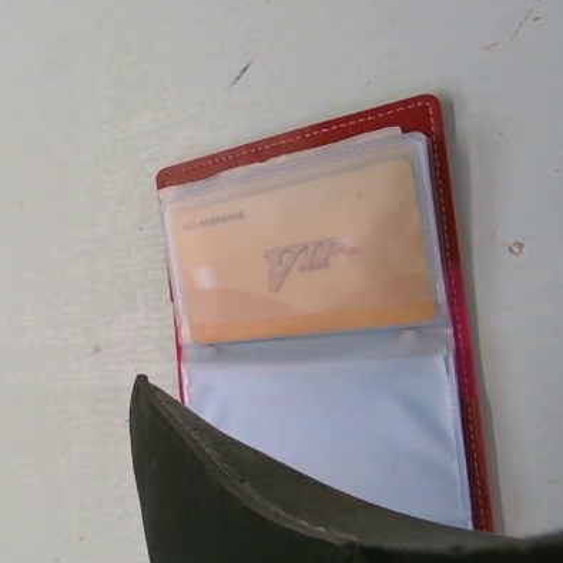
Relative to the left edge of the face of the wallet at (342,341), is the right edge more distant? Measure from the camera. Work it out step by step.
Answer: Normal (right, down, forward): x=-0.30, y=0.05, z=-0.95
Result: no
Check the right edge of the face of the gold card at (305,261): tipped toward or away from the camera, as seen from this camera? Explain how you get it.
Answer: Normal (right, down, forward): x=-0.30, y=0.04, z=-0.95
Result: toward
